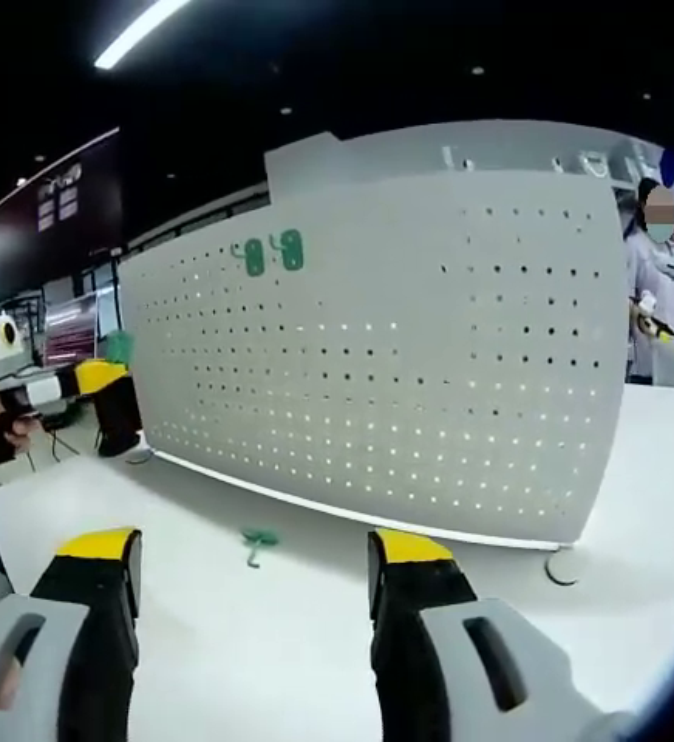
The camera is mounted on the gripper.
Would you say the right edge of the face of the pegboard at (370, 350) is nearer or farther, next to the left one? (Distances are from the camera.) nearer
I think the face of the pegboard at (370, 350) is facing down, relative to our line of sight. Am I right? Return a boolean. true
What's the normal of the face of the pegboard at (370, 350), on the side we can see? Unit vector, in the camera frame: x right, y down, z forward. [-0.40, 0.22, -0.89]
